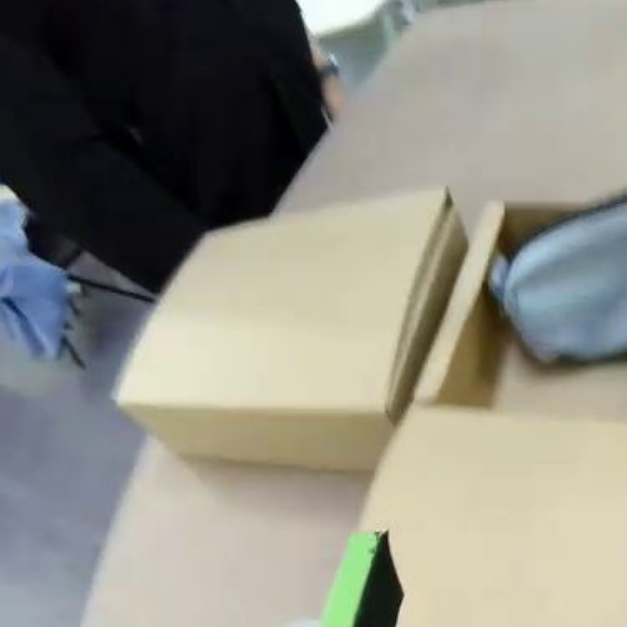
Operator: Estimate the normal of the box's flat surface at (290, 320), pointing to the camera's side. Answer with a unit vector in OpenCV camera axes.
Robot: x=-0.45, y=-0.62, z=-0.65
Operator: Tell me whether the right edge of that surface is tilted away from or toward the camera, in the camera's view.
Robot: Toward.
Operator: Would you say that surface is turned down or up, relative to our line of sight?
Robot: Up.
